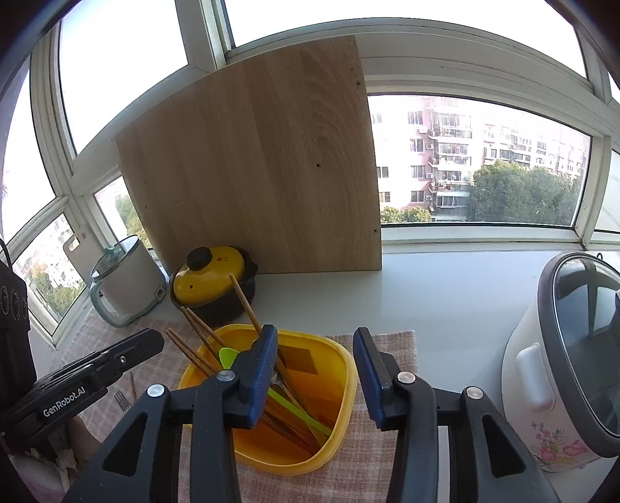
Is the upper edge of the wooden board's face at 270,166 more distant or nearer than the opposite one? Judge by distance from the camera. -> Nearer
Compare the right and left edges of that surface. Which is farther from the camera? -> Left
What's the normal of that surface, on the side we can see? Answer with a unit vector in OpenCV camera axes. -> [-0.19, 0.55, -0.82]
